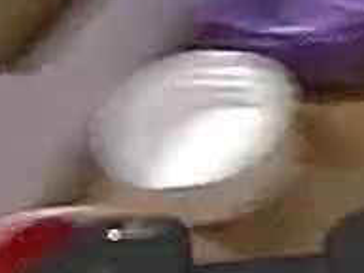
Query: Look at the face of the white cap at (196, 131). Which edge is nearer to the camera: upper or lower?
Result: the lower edge
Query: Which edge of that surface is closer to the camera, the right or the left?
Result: the right edge
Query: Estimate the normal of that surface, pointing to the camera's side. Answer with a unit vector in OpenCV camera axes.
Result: (-0.42, -0.57, -0.71)
